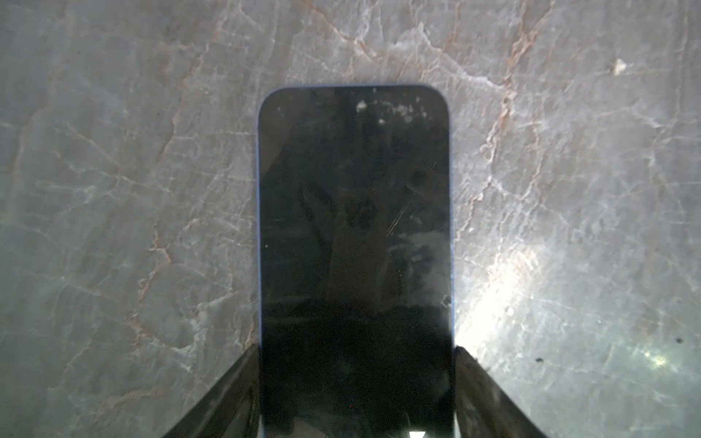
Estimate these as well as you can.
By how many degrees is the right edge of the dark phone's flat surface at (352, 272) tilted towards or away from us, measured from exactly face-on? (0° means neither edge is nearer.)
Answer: towards us by 3 degrees
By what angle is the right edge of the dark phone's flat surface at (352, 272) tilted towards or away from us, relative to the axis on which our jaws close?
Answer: towards us by 2 degrees
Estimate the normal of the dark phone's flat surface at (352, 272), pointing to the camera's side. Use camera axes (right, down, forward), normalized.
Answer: (-0.05, 0.04, -1.00)
